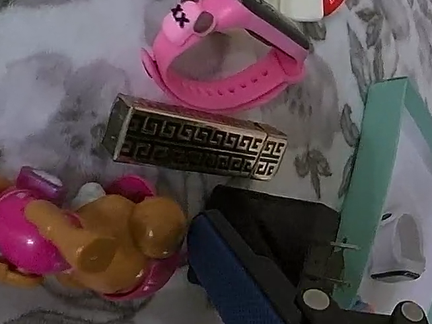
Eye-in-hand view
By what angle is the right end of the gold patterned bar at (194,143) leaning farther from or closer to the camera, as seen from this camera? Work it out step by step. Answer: Ends: right (284,158); left (104,127)
Axis, left to right (right, down, forward): (0.76, 0.12, 0.64)
Result: farther from the camera by 38 deg
